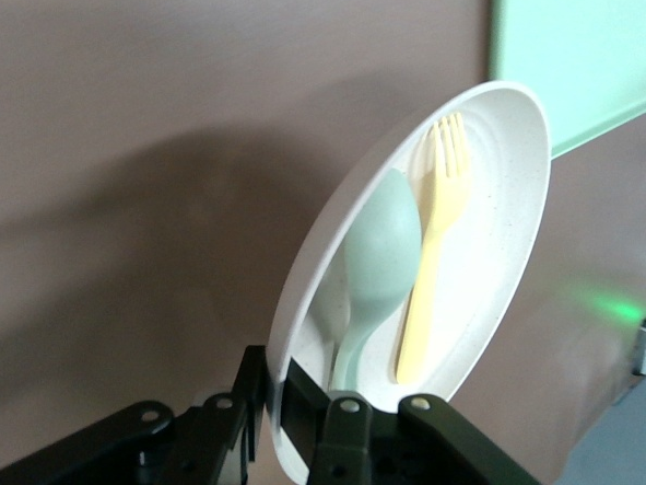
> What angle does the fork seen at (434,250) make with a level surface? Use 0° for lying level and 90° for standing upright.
6 deg
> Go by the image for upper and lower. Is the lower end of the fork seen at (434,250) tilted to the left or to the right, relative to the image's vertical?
left
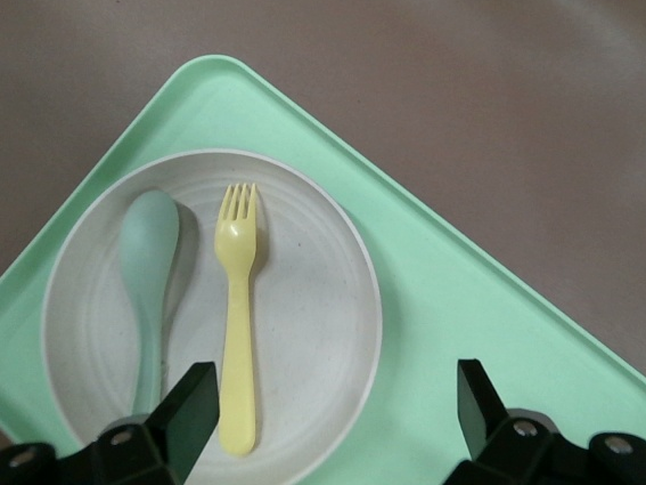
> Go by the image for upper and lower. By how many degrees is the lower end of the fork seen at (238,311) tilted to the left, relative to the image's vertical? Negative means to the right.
0
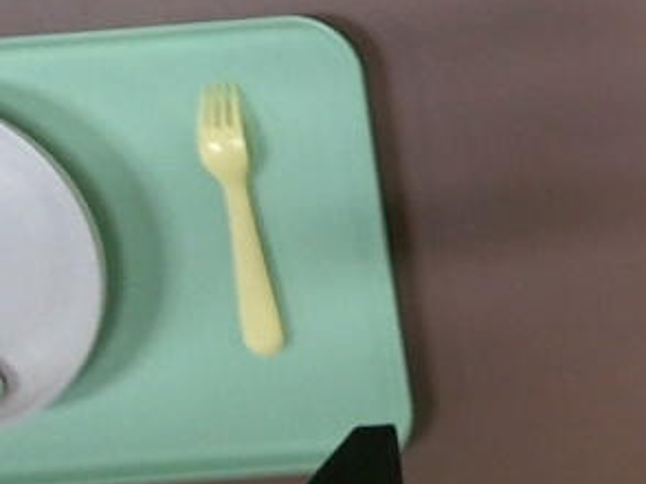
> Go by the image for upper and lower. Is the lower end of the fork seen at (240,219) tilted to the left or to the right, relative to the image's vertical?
right
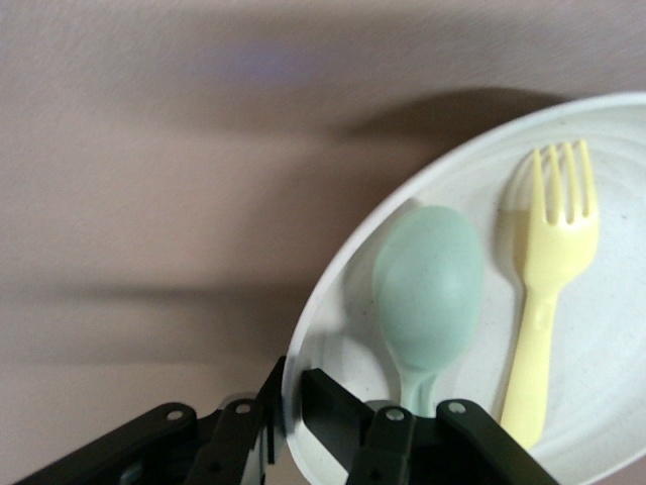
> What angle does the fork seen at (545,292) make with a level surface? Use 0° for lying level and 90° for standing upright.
2 deg
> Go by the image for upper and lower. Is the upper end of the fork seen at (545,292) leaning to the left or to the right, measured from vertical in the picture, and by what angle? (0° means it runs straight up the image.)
12 deg right
